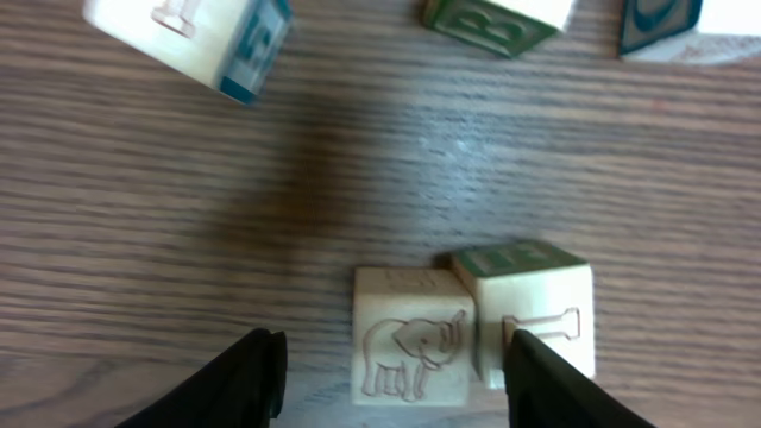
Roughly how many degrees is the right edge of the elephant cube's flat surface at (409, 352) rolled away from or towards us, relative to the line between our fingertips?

Away by 2°.

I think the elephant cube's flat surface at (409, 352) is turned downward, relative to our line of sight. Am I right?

Yes.

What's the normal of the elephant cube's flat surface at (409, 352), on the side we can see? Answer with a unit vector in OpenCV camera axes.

(0.04, 0.12, -0.99)

